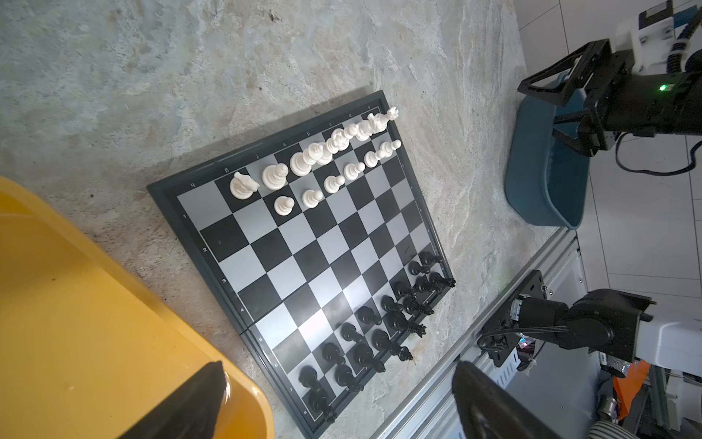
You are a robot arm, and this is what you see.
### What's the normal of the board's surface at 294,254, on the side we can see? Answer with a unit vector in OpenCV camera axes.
x=0.53, y=-0.07, z=-0.85

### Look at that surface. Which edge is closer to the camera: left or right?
Left.

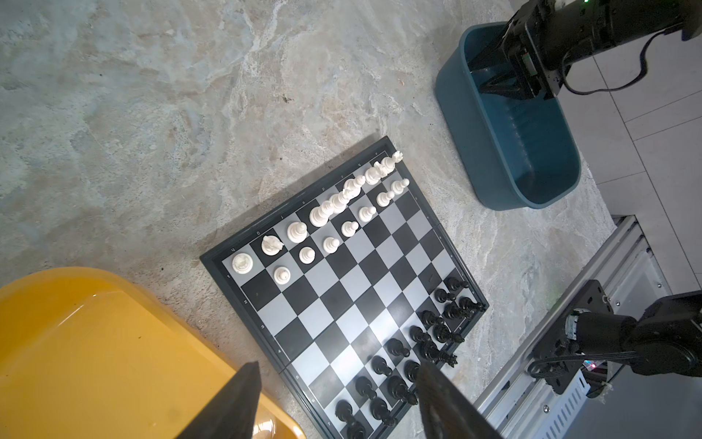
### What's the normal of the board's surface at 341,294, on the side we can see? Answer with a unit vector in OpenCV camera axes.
x=0.37, y=-0.20, z=-0.90

